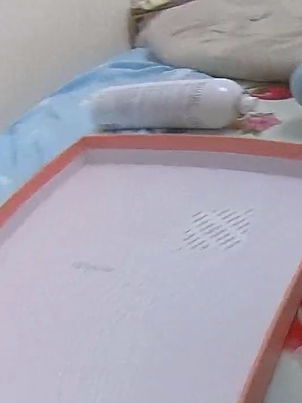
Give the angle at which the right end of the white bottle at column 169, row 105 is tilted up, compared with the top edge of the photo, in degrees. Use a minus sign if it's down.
2
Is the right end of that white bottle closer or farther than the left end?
Closer
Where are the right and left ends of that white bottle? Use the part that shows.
column 251, row 107 and column 88, row 111
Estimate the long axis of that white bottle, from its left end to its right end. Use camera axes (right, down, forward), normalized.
x=0.82, y=0.10, z=-0.56
